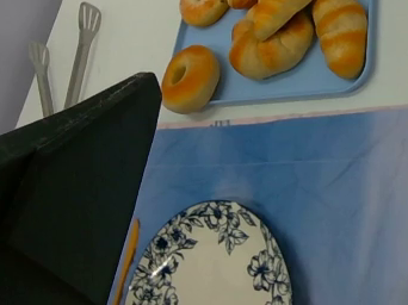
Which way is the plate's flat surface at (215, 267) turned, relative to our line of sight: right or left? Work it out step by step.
Normal (right, down, forward): [-0.66, -0.23, -0.72]
Result: left

